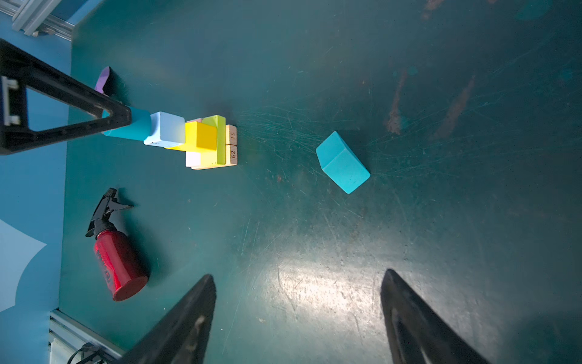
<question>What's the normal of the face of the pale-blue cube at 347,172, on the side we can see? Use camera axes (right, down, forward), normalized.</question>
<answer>[0.06, 0.54, -0.84]</answer>
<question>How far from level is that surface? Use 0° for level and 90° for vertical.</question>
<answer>44°</answer>
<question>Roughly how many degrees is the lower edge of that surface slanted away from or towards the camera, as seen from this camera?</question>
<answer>32° away</answer>
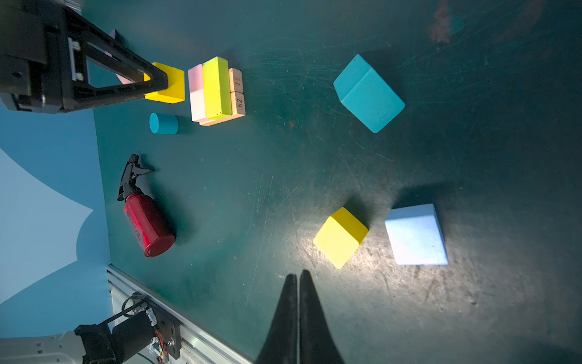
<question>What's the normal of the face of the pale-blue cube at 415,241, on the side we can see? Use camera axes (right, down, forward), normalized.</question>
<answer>[-0.56, 0.13, -0.82]</answer>
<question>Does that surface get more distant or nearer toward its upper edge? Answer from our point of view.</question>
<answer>nearer</answer>
